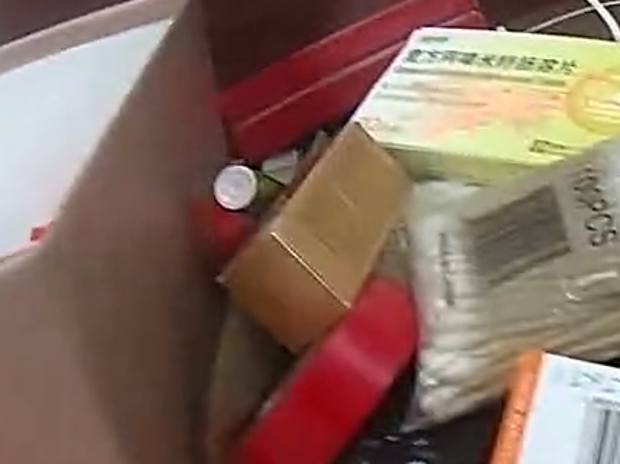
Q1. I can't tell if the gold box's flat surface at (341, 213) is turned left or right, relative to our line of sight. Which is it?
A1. Right

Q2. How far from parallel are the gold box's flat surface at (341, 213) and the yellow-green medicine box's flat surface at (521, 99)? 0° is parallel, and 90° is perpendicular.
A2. 62°

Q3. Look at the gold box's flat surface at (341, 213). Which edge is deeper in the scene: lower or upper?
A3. Upper

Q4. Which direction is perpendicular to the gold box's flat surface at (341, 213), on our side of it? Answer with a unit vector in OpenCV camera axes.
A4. [0.62, -0.57, -0.53]

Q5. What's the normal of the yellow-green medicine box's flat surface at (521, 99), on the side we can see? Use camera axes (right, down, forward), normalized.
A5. [-0.40, -0.63, -0.67]

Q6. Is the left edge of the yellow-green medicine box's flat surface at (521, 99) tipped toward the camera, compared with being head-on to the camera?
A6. No

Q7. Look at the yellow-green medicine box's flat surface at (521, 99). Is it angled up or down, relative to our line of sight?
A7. Up

